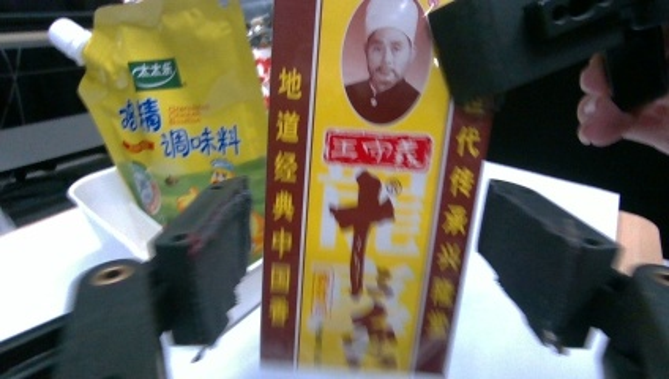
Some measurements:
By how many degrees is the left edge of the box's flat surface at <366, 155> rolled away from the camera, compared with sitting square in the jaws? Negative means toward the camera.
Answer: 4
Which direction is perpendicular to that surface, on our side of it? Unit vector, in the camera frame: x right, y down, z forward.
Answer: x=-0.08, y=0.11, z=-0.99
